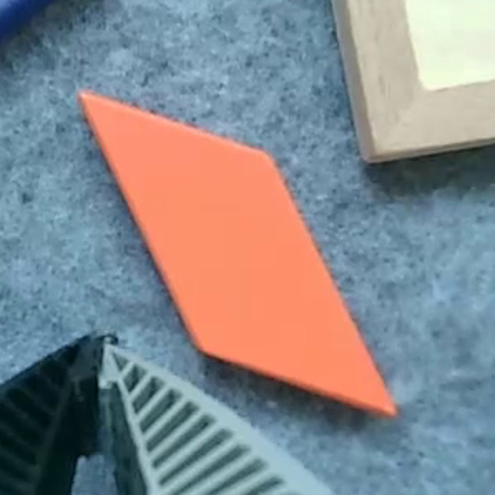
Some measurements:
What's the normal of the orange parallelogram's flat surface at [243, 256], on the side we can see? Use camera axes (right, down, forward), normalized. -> [0.11, -0.05, -0.99]
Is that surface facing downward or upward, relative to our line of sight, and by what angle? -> 2° upward
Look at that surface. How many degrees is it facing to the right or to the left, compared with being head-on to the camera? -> 6° to the right
